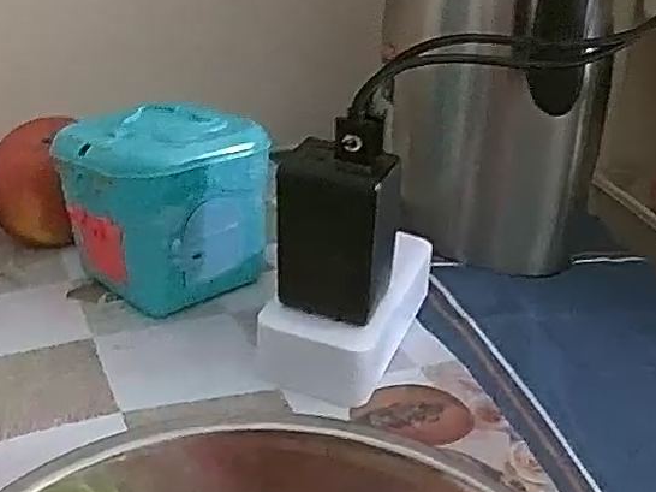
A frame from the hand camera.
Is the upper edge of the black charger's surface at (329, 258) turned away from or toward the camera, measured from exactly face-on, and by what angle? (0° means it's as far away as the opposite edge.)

toward by 29 degrees

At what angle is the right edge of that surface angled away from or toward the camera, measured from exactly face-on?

toward by 18 degrees

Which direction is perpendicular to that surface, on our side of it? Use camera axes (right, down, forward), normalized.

(-0.27, 0.45, -0.85)

